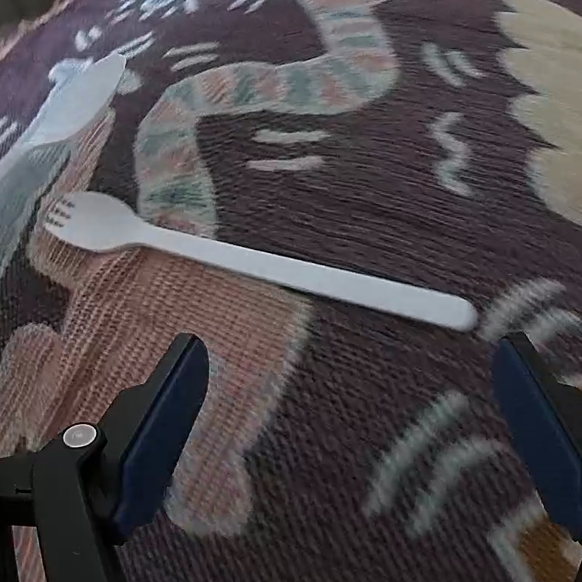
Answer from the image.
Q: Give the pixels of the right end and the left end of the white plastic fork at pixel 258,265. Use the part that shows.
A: 477,316 and 44,204
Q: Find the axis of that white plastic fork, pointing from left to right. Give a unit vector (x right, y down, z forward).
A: x=0.93, y=0.24, z=-0.29
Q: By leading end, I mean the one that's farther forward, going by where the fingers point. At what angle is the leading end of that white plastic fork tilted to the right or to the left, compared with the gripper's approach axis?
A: Left by 75°.
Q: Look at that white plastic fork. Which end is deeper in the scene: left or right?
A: Left.
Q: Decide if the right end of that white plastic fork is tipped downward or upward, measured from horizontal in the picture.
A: Down.
